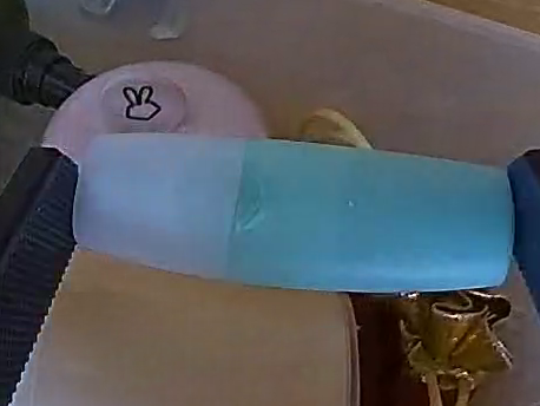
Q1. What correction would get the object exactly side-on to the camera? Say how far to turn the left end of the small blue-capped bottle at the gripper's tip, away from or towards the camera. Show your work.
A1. Ends: left <69, 190>; right <517, 232>
Axis, right to left (right, down, forward): x=-0.99, y=-0.10, z=0.12
Result: turn it 5 degrees towards the camera

